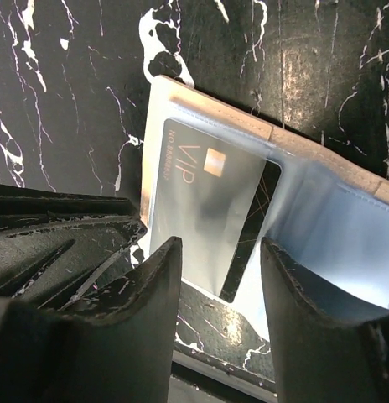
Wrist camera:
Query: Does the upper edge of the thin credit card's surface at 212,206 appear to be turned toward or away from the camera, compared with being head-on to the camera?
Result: toward the camera
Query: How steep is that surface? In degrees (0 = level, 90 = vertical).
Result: 2 degrees
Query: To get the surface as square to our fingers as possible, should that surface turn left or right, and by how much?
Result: turn it 32 degrees right
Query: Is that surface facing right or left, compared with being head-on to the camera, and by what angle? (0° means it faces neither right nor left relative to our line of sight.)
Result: 35 degrees left
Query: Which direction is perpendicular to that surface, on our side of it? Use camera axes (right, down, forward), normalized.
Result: (-0.57, 0.39, -0.73)
